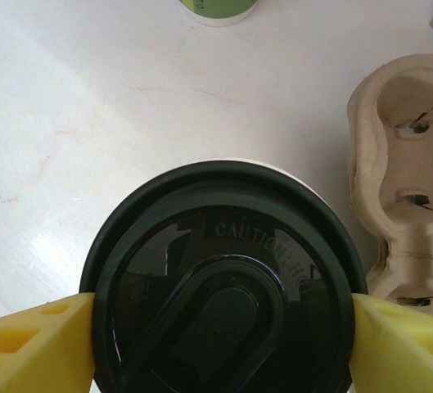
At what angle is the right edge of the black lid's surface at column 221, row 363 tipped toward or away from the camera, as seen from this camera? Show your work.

Normal (right, down, forward): (0.01, -0.08, -1.00)
Result: 2 deg away

